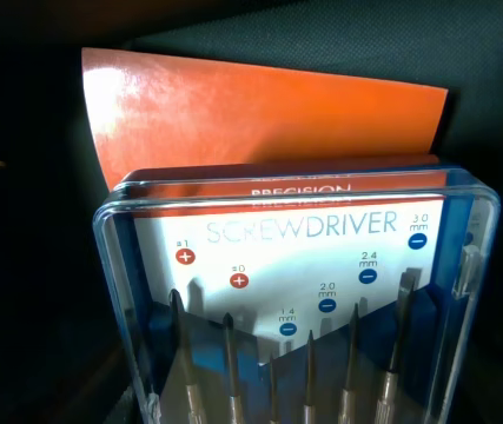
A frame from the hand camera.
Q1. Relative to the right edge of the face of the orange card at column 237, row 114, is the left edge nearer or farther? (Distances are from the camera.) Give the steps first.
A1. Normal (right, down, forward): x=-0.15, y=0.33, z=-0.93
Result: farther

